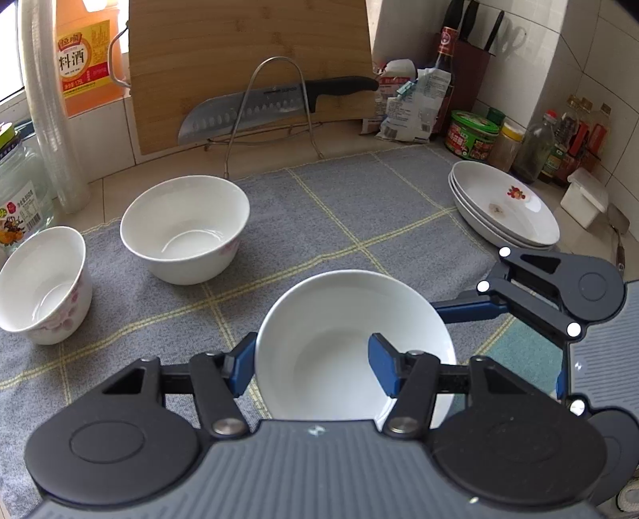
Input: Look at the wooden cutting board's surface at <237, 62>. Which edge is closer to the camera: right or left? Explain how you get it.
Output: Normal (right, down, forward): [0.56, 0.35, -0.75]
Result: left
